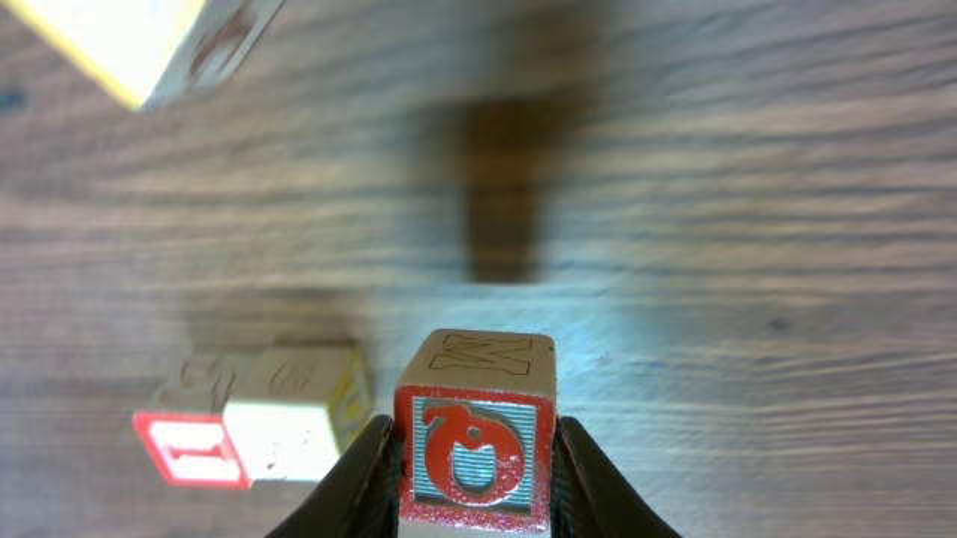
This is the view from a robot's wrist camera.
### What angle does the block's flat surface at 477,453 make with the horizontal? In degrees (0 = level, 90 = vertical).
22 degrees.

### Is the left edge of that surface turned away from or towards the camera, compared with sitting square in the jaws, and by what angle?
Away by 7 degrees.

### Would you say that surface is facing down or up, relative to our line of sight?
Down.

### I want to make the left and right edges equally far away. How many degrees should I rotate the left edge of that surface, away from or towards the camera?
Turn it towards the camera by 8 degrees.

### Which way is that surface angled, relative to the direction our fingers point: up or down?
Up.

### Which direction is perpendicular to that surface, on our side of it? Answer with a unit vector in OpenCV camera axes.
(-0.11, 0.12, -0.99)

